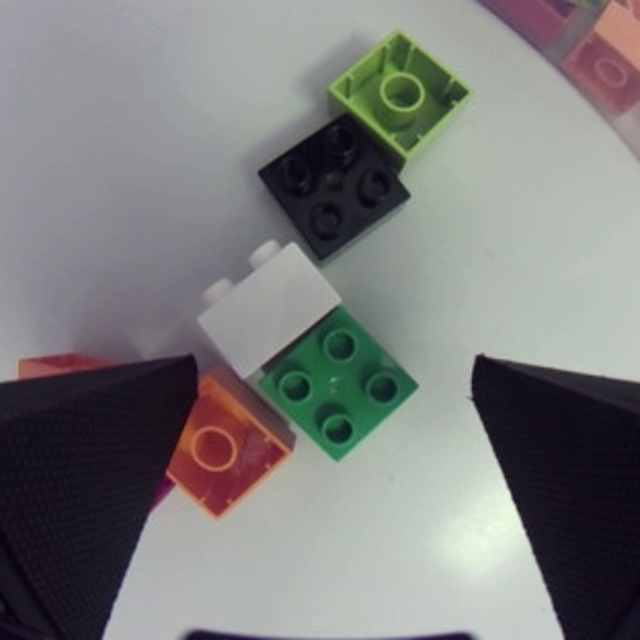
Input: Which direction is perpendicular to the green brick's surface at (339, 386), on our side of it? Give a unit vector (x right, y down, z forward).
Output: [-0.04, 0.01, -1.00]
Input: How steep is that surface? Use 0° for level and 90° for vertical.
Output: 1°
